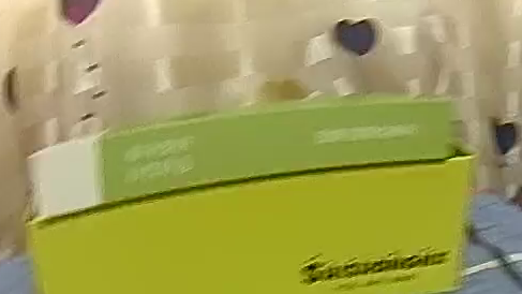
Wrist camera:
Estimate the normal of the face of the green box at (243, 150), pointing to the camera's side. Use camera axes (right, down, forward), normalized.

[0.13, 0.11, -0.99]

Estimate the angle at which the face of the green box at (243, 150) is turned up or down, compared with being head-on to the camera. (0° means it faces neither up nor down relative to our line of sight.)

7° down.

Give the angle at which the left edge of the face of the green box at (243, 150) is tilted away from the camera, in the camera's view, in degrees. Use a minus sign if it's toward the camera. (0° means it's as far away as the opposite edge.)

-6

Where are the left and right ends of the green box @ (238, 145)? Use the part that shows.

(30, 188) and (452, 127)

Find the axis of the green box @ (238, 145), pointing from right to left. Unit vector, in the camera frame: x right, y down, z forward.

[-0.99, 0.08, -0.12]

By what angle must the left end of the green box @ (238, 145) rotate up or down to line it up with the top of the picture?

Turn it 8° up.

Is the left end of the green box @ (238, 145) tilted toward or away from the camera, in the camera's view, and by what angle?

5° toward.

